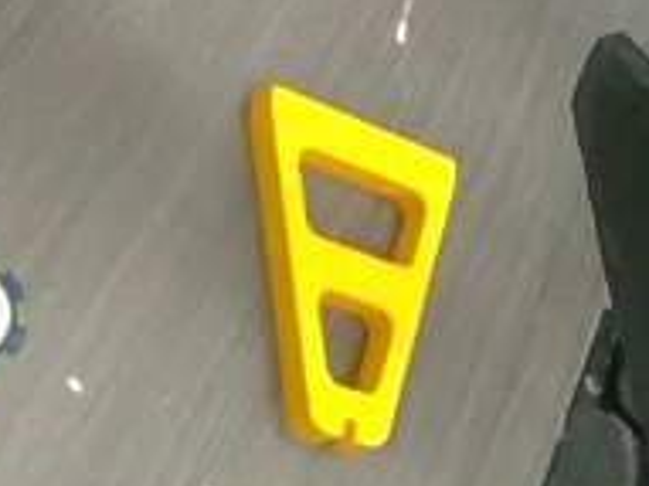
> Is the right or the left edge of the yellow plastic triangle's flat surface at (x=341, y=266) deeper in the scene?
right
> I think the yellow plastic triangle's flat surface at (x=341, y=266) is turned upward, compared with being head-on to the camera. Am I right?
yes
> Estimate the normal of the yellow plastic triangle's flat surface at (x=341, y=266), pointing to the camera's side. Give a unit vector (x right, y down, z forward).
x=0.62, y=-0.23, z=-0.75
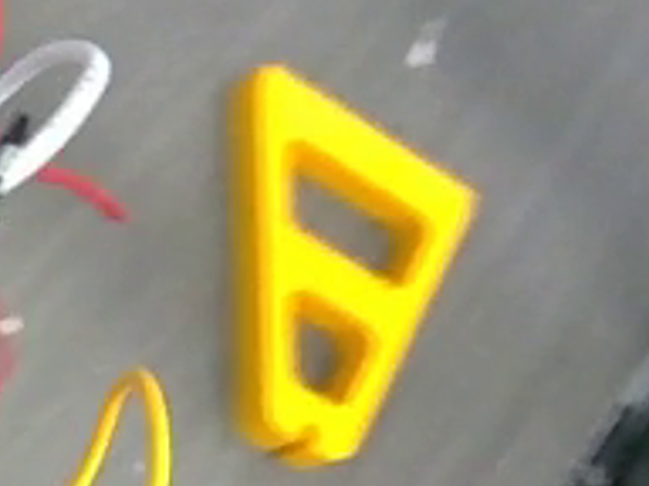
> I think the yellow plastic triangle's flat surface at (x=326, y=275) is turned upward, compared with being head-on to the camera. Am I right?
yes
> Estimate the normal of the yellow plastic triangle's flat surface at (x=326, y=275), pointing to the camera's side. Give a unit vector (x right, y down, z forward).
x=0.69, y=-0.31, z=-0.66
